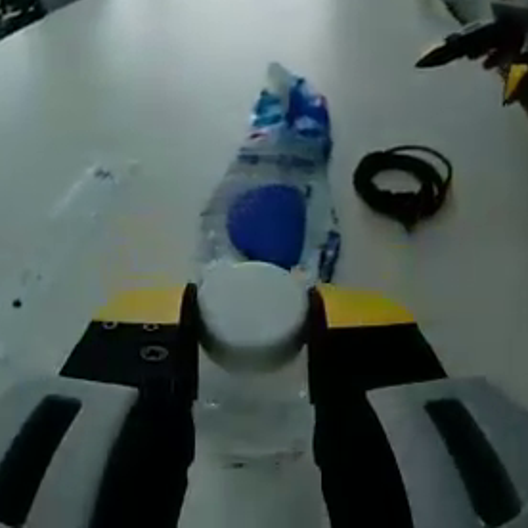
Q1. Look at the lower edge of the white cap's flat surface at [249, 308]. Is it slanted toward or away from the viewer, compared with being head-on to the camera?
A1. Toward.

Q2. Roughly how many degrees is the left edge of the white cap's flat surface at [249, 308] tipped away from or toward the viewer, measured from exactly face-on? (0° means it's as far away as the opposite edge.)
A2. 5 deg away.

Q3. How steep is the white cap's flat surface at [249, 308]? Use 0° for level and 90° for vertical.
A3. 1 deg.

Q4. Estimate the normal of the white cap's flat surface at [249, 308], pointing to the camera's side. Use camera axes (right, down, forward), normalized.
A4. (-0.05, -0.59, -0.81)

